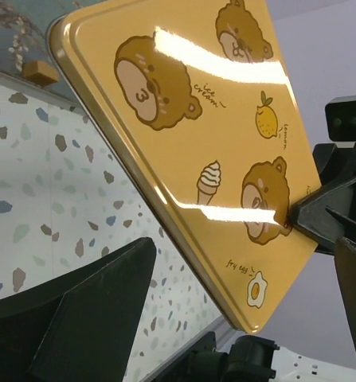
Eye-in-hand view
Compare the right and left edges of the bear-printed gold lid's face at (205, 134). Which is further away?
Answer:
right
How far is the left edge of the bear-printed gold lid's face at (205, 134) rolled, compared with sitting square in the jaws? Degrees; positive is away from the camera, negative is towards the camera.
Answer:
-47
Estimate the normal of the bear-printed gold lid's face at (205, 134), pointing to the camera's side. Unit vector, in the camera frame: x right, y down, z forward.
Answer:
x=0.55, y=0.07, z=-0.83
